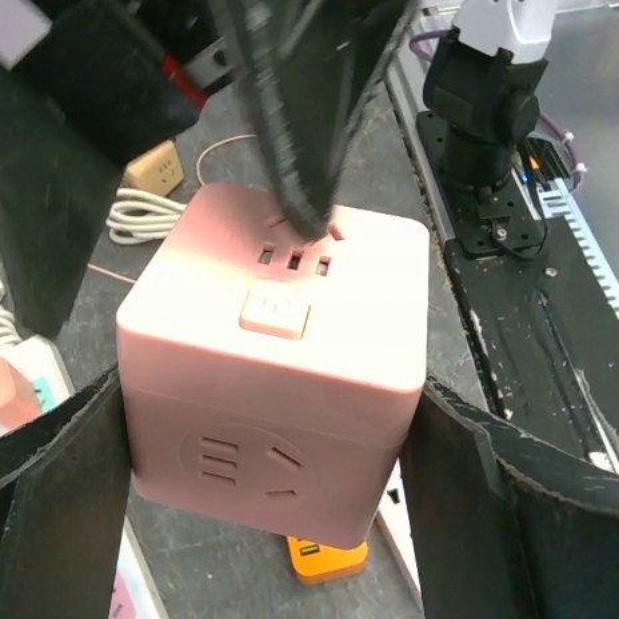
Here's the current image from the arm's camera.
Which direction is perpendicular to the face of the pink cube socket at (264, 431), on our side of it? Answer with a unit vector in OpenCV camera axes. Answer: (-0.16, 0.58, -0.80)
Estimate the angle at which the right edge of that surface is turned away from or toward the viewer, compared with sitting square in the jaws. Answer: 12 degrees toward.
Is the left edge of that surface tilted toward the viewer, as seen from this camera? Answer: No.
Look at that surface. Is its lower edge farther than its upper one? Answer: Yes.
